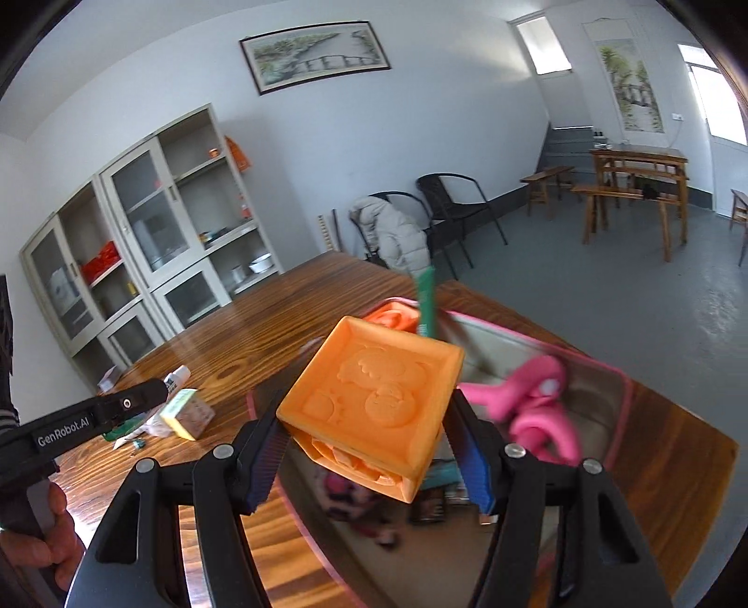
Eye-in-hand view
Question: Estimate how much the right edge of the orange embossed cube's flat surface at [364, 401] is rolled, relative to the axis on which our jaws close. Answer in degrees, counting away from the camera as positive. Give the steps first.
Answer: Normal (right, down, forward): x=-0.08, y=-0.71, z=-0.69
Line between the fingertips: x=1.00, y=0.00, z=0.03
Result: -6

